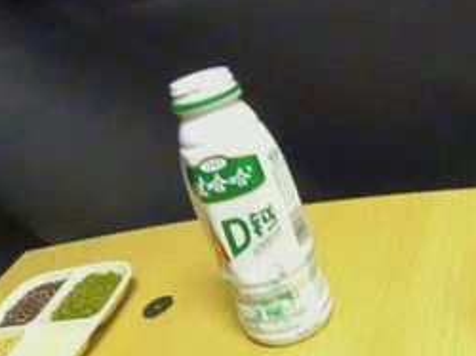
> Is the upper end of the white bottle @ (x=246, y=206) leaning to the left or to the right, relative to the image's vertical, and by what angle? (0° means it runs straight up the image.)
left by 20 degrees
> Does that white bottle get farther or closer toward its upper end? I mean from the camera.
closer
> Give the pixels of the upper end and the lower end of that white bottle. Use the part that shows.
(x=199, y=70) and (x=296, y=342)
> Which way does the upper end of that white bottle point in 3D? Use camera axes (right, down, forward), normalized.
x=-0.30, y=-0.94, z=-0.19
